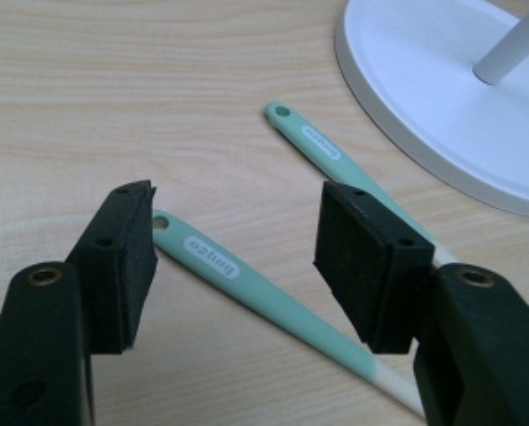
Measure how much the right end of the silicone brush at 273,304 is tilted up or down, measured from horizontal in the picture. 34 degrees down.
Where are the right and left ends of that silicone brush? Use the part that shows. 427,406 and 148,219
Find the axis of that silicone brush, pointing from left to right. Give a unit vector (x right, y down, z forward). (0.83, 0.55, 0.05)
